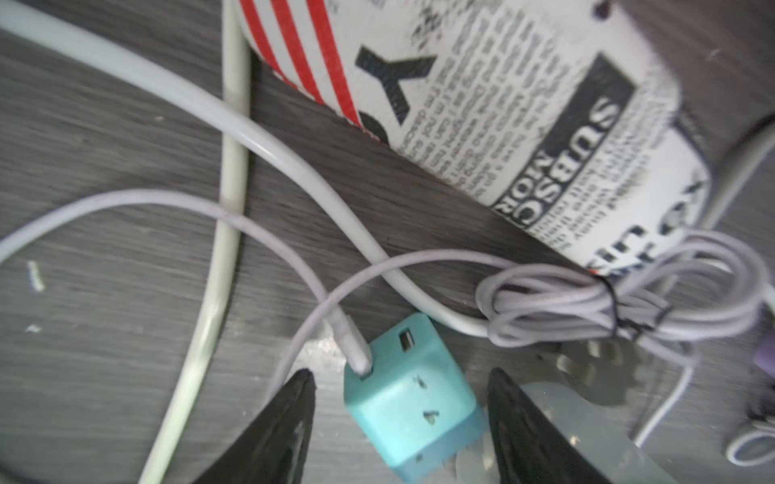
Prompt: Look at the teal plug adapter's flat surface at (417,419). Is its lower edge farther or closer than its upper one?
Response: farther

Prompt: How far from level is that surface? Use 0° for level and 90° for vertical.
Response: 5°

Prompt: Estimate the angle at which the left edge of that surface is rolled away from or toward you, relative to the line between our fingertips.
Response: 9° toward

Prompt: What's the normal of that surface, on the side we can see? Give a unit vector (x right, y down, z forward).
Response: x=0.13, y=0.20, z=-0.97

